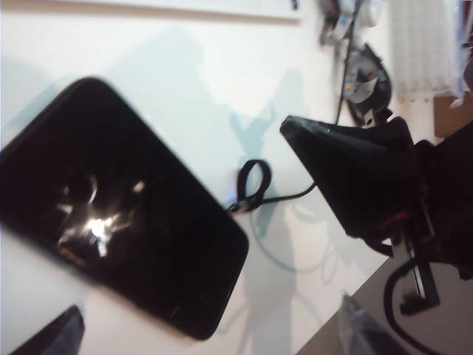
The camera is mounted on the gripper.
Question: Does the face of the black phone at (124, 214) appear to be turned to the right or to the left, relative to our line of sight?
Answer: to the right

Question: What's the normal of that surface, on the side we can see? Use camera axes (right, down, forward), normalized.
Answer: (0.79, 0.01, -0.62)

